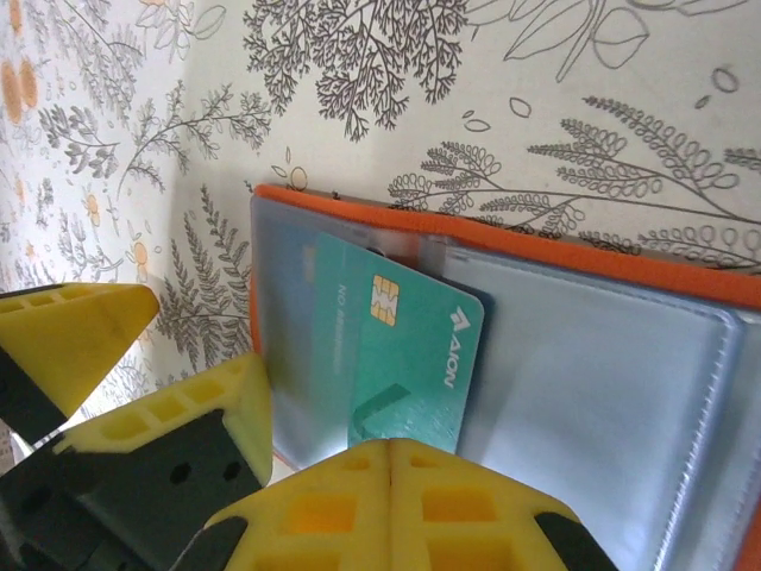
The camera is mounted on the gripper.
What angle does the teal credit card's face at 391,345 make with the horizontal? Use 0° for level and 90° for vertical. 2°
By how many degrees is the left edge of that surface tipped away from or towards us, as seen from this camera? 43° away
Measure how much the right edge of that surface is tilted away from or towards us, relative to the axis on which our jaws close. 42° towards
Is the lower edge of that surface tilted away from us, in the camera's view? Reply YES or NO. YES
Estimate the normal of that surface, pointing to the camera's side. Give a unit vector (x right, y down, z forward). [-0.66, 0.19, -0.72]
